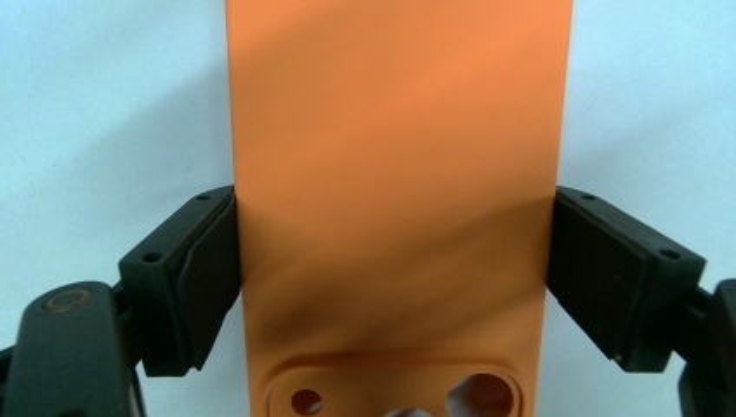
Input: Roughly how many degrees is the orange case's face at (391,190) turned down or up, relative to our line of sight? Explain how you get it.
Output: Normal (right, down, forward): x=0.01, y=0.19, z=-0.98
Result: down by 8 deg
